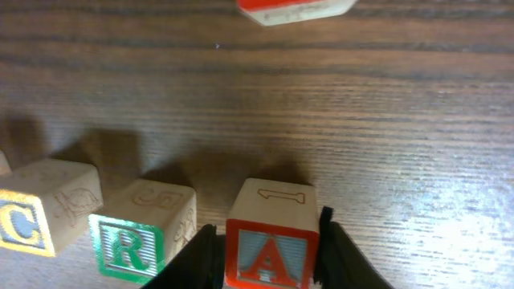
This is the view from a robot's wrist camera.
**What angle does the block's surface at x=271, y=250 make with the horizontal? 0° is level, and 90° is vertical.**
9°.

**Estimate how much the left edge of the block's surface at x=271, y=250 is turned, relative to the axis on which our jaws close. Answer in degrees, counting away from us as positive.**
10

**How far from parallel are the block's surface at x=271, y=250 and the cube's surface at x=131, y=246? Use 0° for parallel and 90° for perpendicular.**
7°.

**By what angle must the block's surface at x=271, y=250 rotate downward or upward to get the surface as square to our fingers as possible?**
Turn it 15° down.

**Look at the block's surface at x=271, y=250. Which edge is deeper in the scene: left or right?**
Left.

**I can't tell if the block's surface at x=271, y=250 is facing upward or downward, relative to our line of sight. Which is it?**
Down.

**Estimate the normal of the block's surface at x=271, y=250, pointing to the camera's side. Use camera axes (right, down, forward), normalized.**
(-0.17, 0.17, -0.97)

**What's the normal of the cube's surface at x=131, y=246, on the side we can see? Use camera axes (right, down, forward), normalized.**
(-0.17, 0.29, -0.94)

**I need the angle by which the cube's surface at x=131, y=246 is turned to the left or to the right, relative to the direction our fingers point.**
10° left.

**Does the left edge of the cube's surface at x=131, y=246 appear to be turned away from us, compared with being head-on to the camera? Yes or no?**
Yes.

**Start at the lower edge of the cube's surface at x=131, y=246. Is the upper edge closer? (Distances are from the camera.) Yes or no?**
Yes.

